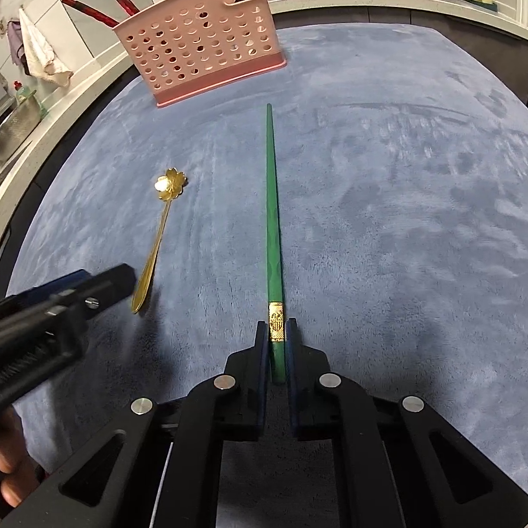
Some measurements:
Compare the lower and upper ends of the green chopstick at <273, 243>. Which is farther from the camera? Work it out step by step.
Ends: upper <268, 103>; lower <279, 384>
Axis, lower to upper (right, down, forward): (-0.01, -0.87, 0.49)
Result: Upper.
